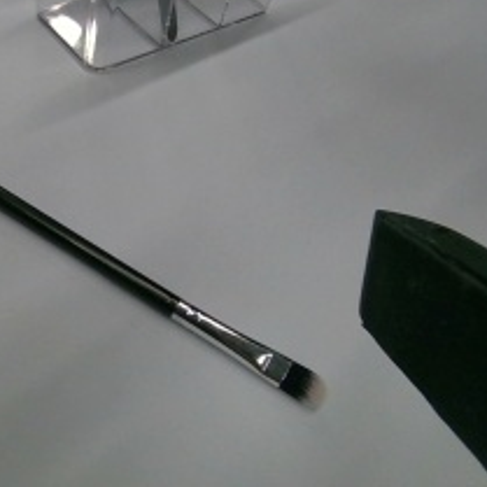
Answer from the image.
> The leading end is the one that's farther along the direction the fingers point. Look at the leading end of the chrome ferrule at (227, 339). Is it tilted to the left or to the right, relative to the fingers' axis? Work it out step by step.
Ends: left (173, 306); right (286, 375)
Axis, right to left (right, down, forward): x=-0.87, y=-0.49, z=-0.01
Fingers: x=-0.25, y=-0.38, z=0.89
Result: to the left
